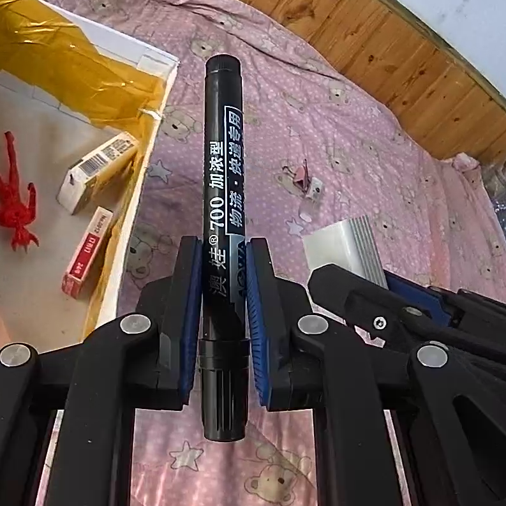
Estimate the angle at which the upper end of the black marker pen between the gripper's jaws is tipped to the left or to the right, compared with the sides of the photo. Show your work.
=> Ends: upper <223, 54>; lower <223, 441>
Result: 0 degrees
